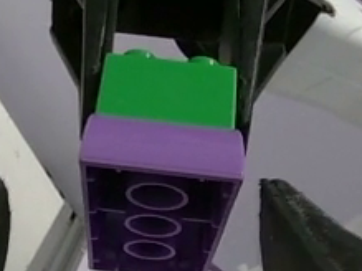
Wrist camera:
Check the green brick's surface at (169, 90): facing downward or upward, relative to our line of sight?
Upward

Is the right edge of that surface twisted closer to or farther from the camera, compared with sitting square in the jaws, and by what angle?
3° farther from the camera

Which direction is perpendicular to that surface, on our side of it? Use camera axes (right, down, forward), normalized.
(0.07, -0.65, -0.75)

